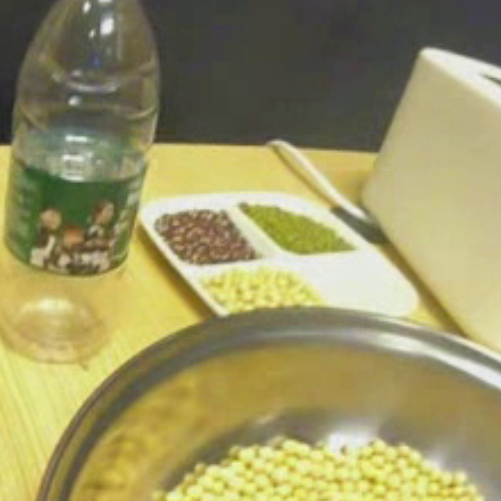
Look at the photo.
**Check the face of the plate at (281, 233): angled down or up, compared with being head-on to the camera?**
Up.

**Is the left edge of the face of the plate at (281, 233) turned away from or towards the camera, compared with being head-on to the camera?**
Towards the camera.

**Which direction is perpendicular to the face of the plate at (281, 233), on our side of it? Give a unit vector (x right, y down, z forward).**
(0.21, -0.83, -0.51)

